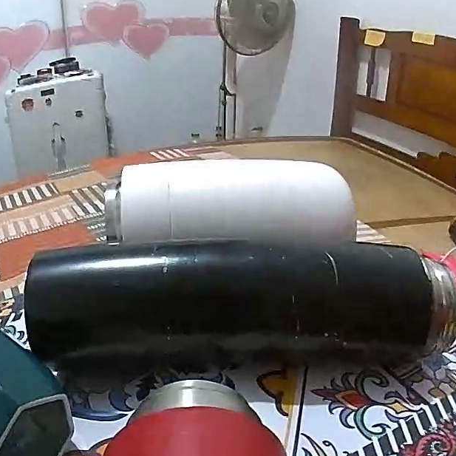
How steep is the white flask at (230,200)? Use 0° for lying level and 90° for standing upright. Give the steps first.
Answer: Ends: right (356,206); left (104,208)
Axis, left to right (right, down, forward): (1.00, -0.02, 0.09)
Up: (-0.01, -0.93, -0.36)
Result: 1°.
